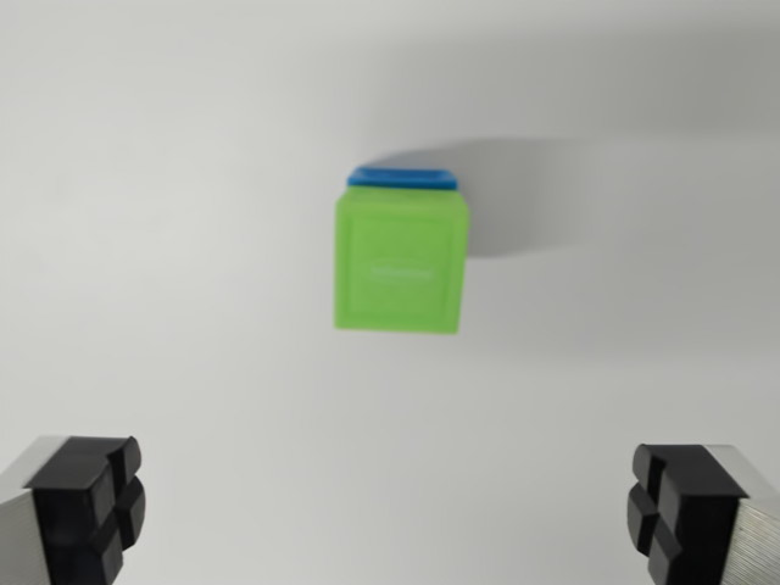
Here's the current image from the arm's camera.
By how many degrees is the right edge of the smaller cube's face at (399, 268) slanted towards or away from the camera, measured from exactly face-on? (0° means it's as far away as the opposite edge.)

towards the camera by 1 degree

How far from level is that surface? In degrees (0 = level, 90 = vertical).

1 degree

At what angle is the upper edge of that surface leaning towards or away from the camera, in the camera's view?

towards the camera by 14 degrees

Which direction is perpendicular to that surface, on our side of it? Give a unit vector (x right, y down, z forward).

x=-0.04, y=0.27, z=-0.96

